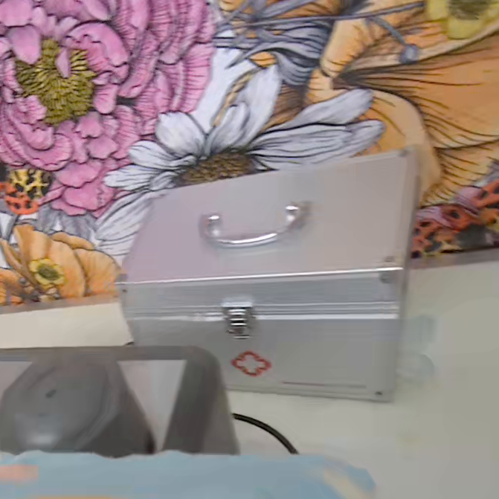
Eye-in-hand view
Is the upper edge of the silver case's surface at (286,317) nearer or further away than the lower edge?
nearer
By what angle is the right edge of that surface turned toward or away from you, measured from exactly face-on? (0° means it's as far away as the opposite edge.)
9° toward
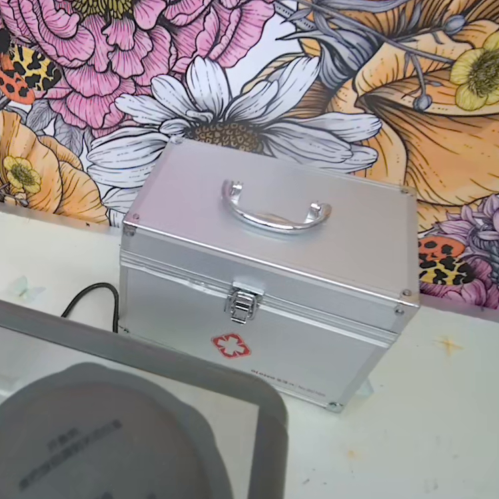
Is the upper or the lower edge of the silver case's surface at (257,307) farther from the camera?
lower
